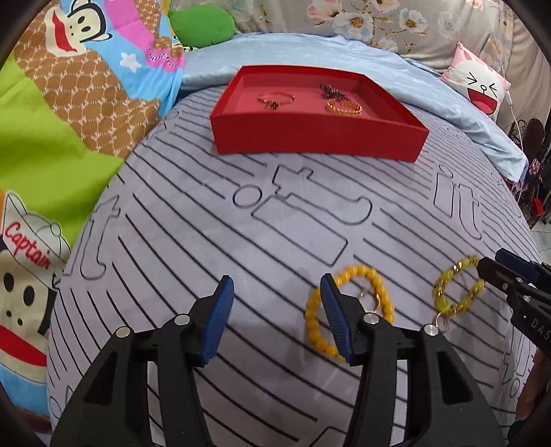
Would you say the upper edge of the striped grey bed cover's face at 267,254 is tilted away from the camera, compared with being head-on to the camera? yes
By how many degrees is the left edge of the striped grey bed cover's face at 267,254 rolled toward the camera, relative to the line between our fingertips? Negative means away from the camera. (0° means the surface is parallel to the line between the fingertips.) 0
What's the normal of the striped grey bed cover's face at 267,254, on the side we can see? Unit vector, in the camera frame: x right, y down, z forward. x=0.01, y=-0.57, z=-0.82
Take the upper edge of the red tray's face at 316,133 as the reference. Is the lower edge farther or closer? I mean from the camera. farther
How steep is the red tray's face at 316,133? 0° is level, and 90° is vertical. 89°
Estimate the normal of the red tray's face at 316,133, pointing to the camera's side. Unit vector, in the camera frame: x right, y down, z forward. x=0.01, y=0.83, z=-0.56
